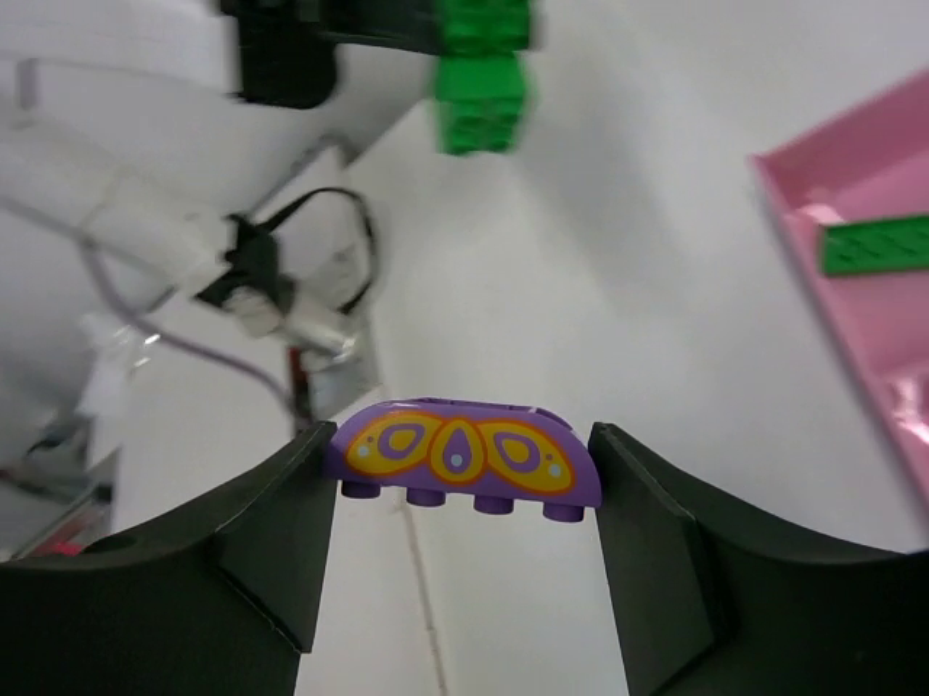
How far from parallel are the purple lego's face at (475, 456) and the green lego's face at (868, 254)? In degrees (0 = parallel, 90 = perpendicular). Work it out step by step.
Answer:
Normal (right, down, forward): [-0.12, -0.21, -0.97]
Other normal: [-0.60, -0.30, -0.74]
Result: 31 degrees.
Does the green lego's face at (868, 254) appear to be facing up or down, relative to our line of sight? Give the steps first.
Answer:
Normal (right, down, forward): [-0.60, -0.30, -0.74]
Result: Up.
